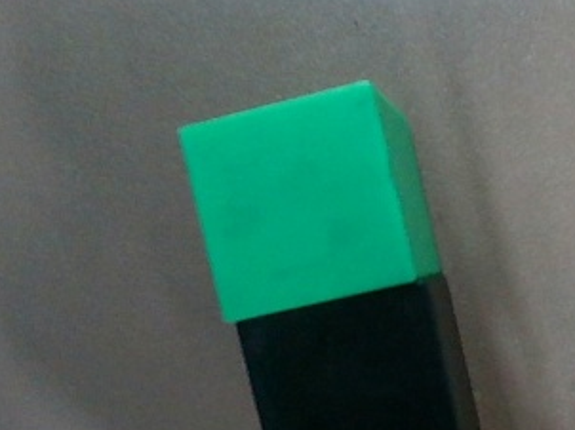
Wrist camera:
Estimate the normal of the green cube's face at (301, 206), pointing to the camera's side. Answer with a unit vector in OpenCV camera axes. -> [-0.32, -0.01, -0.95]
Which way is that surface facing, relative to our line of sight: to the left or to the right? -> Left.
